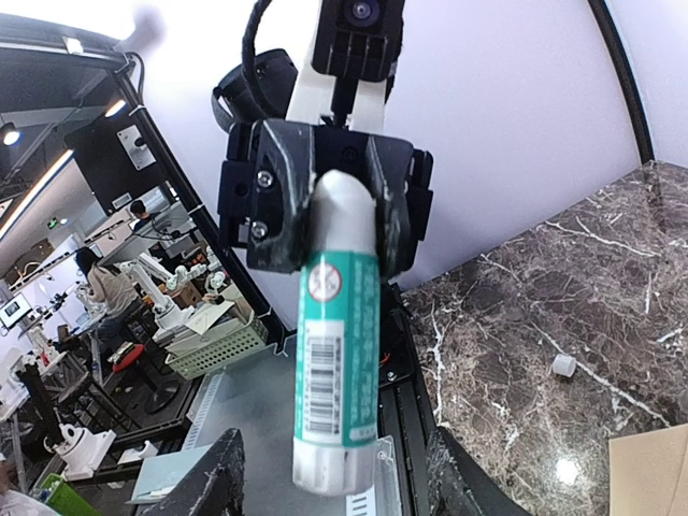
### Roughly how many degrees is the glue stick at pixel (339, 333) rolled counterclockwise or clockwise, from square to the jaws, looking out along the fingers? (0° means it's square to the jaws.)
3 deg clockwise

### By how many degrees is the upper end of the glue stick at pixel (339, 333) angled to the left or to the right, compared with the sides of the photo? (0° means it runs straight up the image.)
2 deg to the right

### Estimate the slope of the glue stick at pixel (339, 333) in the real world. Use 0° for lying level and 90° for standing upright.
45 deg

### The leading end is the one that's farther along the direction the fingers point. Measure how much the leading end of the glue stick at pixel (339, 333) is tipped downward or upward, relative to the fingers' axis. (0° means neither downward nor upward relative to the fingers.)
52 deg upward

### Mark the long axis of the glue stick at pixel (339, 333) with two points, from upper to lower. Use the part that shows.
(344, 170) and (333, 496)

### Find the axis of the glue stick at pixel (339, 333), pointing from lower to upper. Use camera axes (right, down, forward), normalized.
x=0.03, y=-0.98, z=0.22

